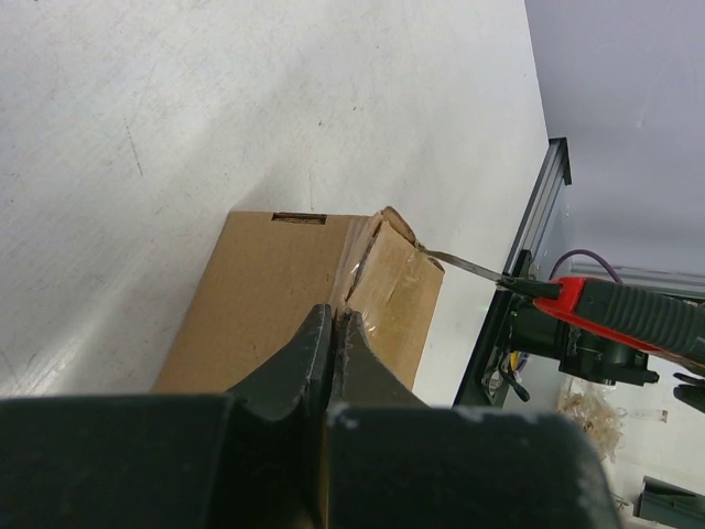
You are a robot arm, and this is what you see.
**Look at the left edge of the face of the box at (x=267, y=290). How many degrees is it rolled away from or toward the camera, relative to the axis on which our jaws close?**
31° away from the camera

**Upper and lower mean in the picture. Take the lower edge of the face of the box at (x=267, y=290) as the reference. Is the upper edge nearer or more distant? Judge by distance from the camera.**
more distant

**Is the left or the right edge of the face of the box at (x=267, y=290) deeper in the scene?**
the left edge

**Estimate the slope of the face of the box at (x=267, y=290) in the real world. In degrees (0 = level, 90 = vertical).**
89°

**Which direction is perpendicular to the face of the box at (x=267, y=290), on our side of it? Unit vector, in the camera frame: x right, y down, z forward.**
x=-0.52, y=-0.38, z=-0.76

